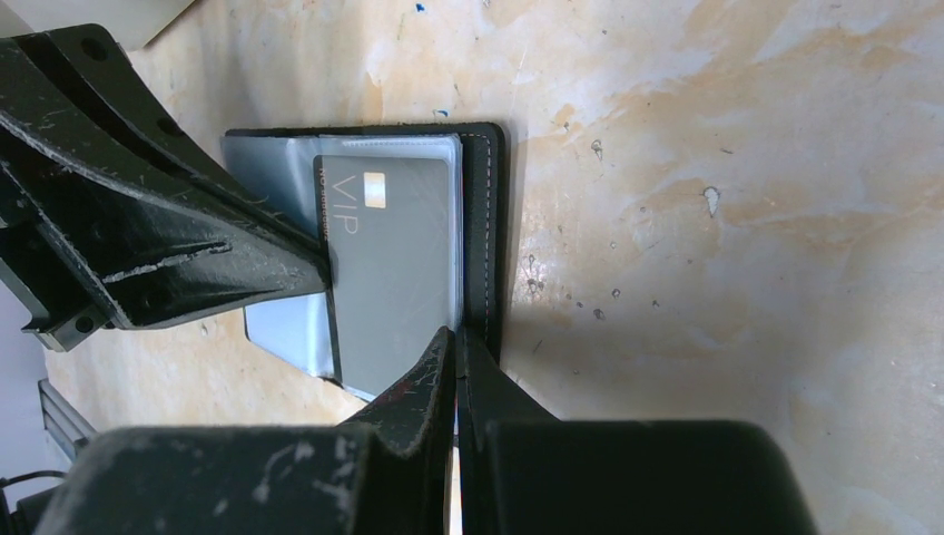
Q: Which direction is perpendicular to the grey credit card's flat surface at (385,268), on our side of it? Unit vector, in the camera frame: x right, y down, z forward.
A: [-0.57, 0.18, -0.80]
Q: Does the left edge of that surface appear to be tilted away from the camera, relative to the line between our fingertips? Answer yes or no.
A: Yes.
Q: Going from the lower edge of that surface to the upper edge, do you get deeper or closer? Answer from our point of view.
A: Closer.
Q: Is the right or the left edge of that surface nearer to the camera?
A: Right.
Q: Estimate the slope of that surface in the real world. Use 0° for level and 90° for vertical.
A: 5 degrees.
